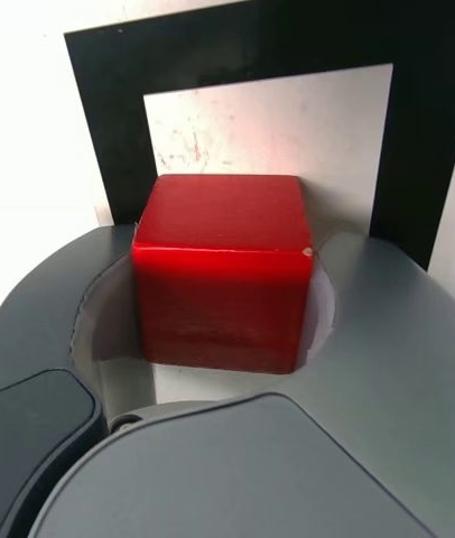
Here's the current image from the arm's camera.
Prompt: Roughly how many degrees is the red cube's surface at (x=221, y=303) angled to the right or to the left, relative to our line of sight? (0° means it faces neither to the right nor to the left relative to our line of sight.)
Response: Left by 7°.

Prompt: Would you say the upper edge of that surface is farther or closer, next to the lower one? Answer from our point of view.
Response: Closer.

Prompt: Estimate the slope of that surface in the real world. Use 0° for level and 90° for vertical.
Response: 7°.

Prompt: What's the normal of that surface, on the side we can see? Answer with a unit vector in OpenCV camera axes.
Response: x=-0.08, y=0.52, z=-0.85

